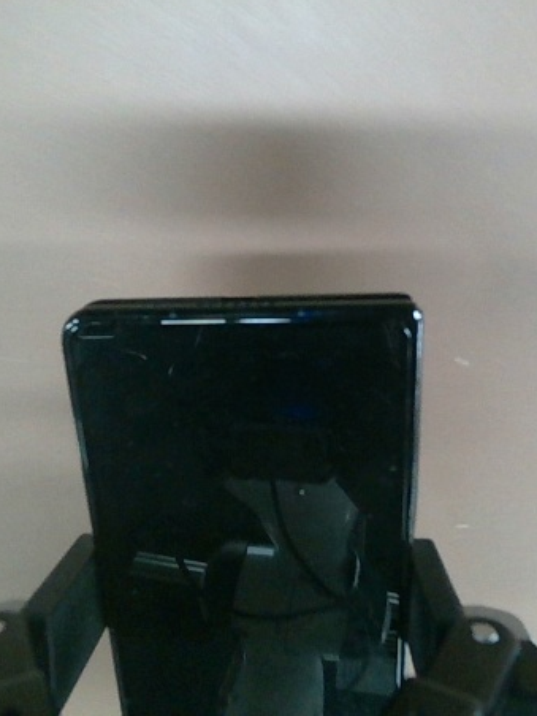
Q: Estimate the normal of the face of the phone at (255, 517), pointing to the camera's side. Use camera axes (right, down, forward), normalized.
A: [-0.08, 0.33, -0.94]
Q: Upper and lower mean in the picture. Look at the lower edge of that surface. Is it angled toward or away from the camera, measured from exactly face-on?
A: away
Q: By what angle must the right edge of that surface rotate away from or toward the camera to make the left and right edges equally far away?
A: turn it away from the camera by 6 degrees
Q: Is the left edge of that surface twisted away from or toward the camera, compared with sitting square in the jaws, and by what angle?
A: away by 2 degrees
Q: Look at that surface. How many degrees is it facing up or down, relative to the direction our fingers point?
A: down by 10 degrees
